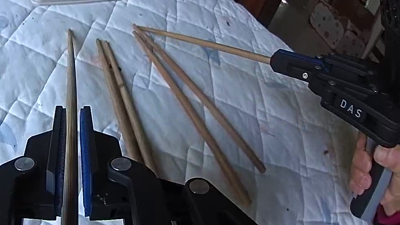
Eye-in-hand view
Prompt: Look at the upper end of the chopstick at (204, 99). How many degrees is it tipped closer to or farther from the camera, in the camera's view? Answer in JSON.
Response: {"direction": "farther", "degrees": 14}

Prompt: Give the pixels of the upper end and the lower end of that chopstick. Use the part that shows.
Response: (138, 30) and (264, 172)

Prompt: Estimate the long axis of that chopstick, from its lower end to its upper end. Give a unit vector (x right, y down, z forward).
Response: [-0.65, -0.73, 0.18]

